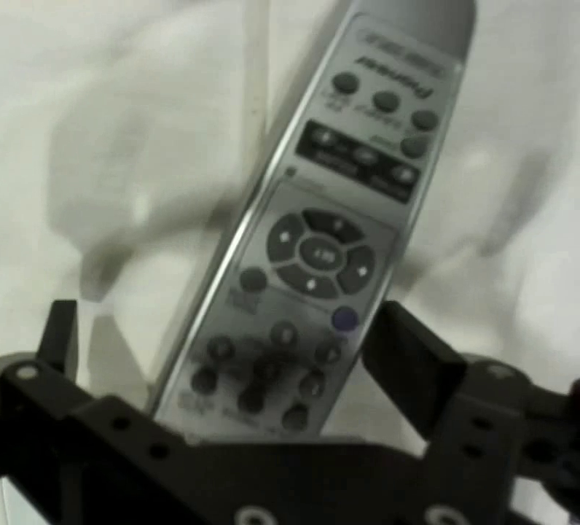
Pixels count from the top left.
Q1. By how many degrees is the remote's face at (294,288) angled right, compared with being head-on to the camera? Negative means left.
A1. 16

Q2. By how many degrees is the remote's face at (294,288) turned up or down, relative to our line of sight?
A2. 0°

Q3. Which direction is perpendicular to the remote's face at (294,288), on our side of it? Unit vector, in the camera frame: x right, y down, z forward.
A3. x=0.27, y=-0.05, z=-0.96

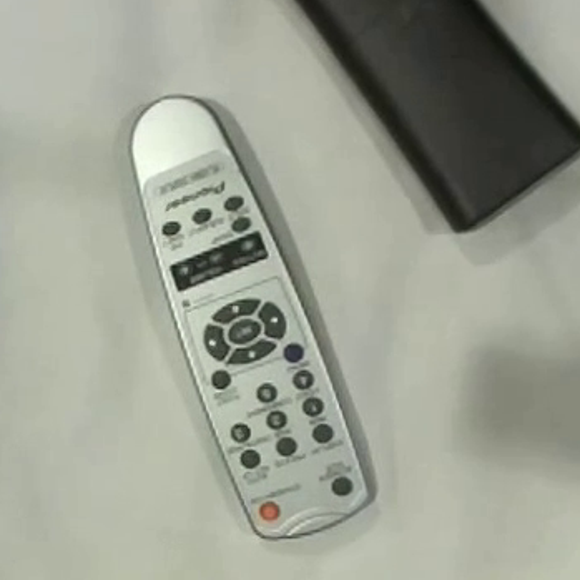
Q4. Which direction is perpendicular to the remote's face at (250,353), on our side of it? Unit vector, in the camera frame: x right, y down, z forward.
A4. x=-0.04, y=0.01, z=-1.00

